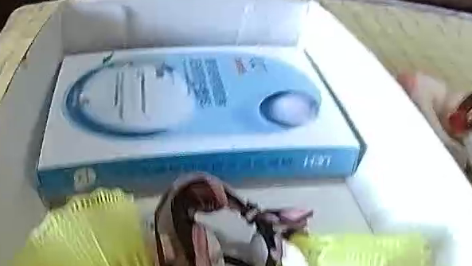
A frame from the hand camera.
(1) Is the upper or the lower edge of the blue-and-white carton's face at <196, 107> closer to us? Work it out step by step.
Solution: Normal (right, down, forward): x=0.10, y=-0.80, z=-0.59
Result: The lower edge.
